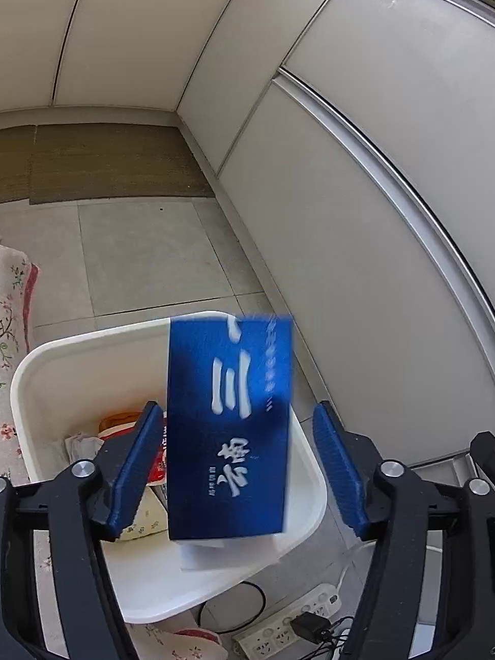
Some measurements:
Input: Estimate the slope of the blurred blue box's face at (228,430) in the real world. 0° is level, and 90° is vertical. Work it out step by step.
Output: Normal (right, down, forward): [0.18, -0.13, -0.97]
Up: [0.44, -0.45, -0.78]
Result: 26 degrees
